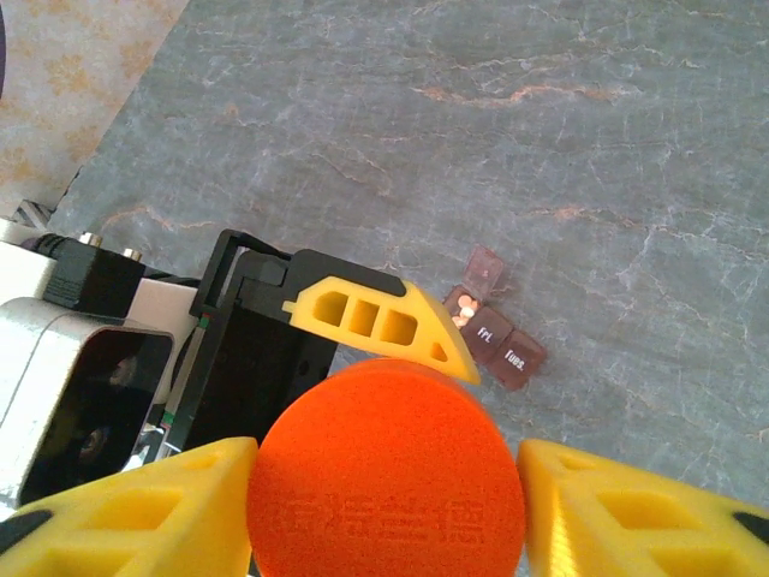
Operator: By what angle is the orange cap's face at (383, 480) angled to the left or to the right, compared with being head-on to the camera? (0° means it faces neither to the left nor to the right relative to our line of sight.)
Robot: 5 deg left
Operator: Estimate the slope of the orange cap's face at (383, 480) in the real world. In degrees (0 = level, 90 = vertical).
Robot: 19 deg
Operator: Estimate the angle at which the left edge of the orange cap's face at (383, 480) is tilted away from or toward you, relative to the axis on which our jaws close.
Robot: 4 deg away
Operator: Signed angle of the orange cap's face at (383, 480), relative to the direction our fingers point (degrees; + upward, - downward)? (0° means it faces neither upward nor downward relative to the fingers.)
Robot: 34
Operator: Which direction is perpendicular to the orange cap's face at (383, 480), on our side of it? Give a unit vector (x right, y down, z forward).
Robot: x=-0.08, y=-0.13, z=-0.99
